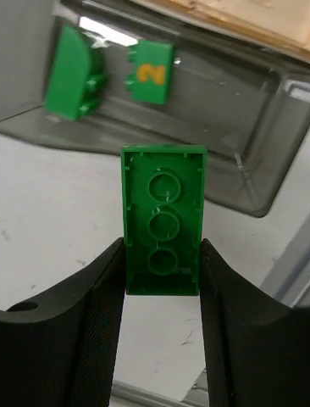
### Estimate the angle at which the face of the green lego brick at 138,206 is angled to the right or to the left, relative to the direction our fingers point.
3 degrees to the right.

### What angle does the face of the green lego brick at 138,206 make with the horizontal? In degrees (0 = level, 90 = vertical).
7 degrees.

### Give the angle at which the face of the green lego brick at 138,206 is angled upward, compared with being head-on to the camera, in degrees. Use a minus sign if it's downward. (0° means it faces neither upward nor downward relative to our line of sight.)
-20

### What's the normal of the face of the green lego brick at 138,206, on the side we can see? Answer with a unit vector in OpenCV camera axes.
(-0.02, 0.34, -0.94)

